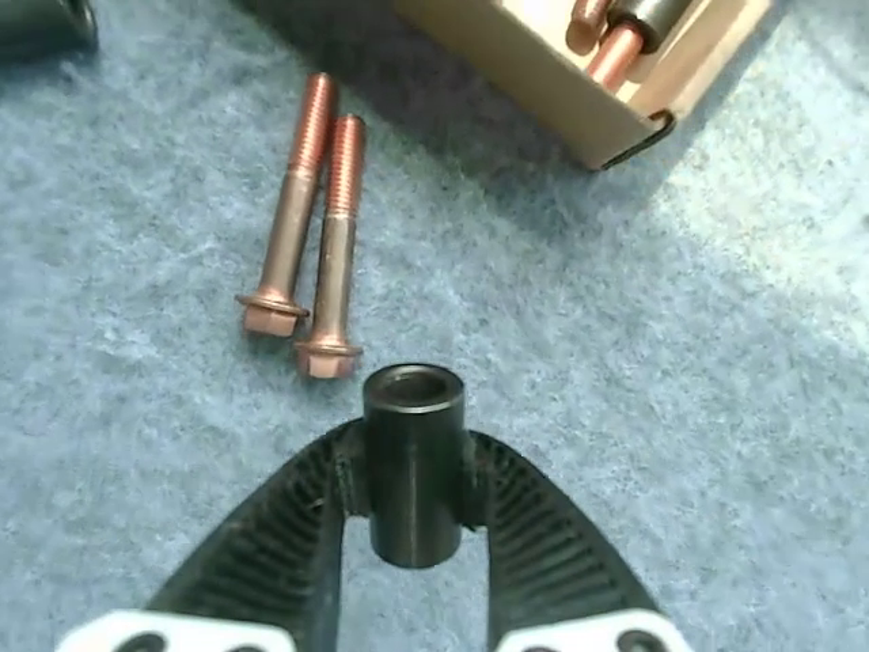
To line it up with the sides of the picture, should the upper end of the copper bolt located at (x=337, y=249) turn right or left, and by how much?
turn it 6° left
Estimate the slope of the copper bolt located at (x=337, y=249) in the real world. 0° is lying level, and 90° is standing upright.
5°
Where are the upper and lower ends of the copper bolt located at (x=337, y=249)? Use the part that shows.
(x=351, y=115) and (x=323, y=378)
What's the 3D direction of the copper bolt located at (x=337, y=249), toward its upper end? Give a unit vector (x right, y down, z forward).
x=0.10, y=-0.99, z=0.04
